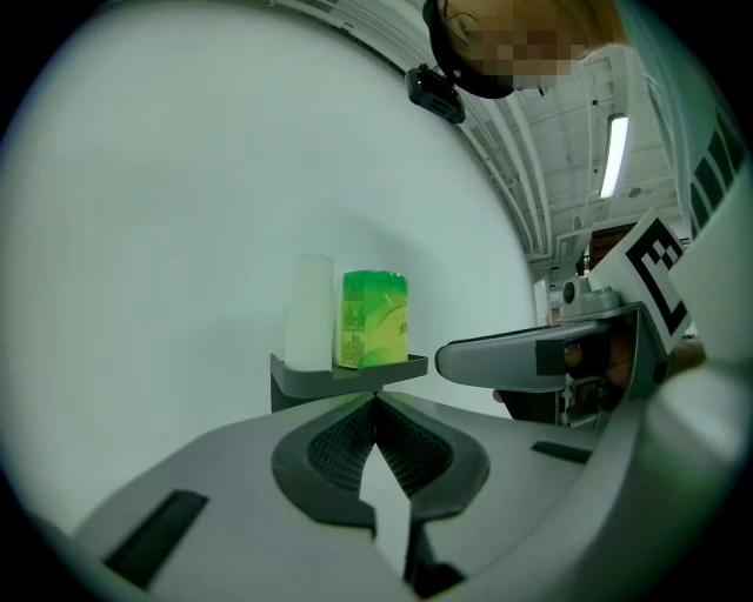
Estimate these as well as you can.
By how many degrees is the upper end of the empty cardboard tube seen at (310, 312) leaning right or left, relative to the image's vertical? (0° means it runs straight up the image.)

4° right.

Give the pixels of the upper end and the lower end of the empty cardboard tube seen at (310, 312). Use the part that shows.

(316, 255) and (308, 371)

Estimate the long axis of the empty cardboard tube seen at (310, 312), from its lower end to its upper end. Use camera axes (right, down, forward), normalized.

[0.03, -0.99, 0.13]

